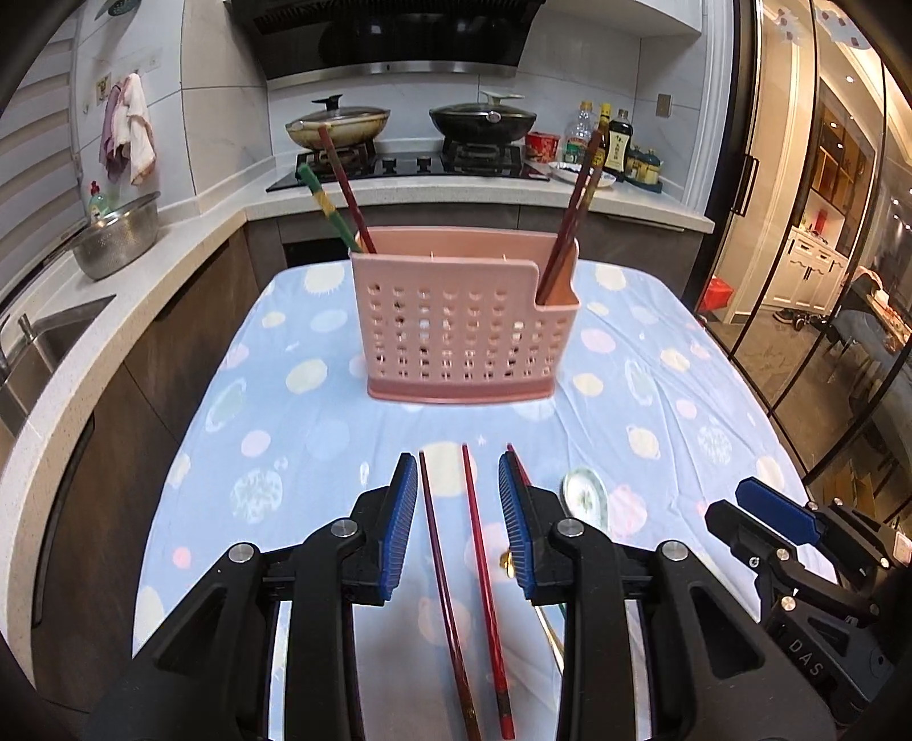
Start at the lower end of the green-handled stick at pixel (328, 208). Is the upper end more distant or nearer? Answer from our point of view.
nearer
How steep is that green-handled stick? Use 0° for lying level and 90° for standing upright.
65 degrees
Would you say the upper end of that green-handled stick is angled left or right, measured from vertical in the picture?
left
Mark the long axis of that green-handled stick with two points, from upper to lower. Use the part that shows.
(299, 163) and (359, 254)
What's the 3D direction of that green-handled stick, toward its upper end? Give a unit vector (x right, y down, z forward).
(-0.29, -0.49, -0.82)
